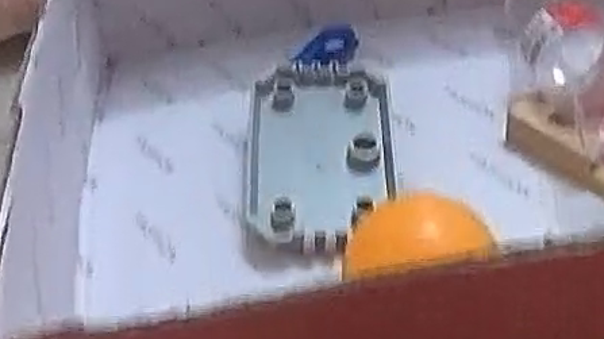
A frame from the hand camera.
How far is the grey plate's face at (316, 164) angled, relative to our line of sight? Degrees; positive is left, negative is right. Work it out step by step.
Normal (right, down, forward): (-0.02, -0.63, -0.78)
Result: 0
